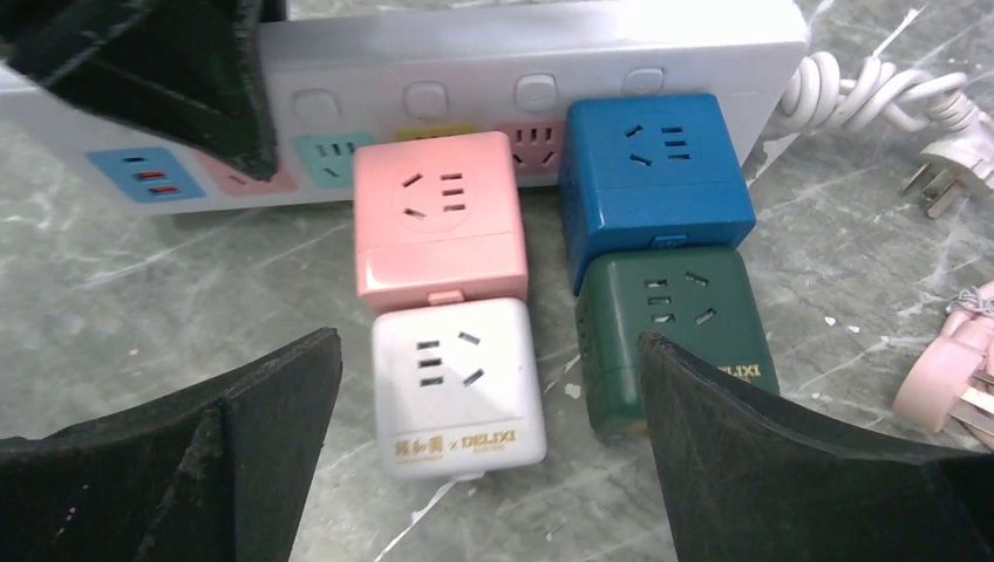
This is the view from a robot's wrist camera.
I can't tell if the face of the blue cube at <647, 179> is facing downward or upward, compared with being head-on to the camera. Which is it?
up
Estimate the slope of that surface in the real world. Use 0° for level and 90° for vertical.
6°
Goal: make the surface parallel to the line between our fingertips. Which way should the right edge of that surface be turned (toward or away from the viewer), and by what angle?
turn it 1° away from the viewer
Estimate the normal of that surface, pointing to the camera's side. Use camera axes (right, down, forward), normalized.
[-0.03, -0.40, -0.92]
